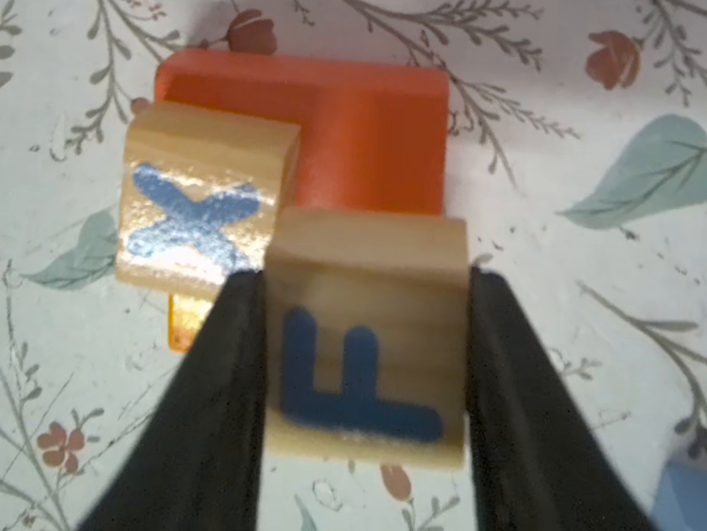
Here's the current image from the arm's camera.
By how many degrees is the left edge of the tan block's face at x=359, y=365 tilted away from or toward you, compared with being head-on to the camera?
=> away from me by 5 degrees
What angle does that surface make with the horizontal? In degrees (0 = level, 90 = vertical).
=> 4 degrees
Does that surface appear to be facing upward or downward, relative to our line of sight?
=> downward
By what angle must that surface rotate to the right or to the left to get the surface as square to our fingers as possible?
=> turn it to the right by 4 degrees
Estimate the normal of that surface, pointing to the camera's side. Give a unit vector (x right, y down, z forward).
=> (-0.07, 0.51, -0.85)
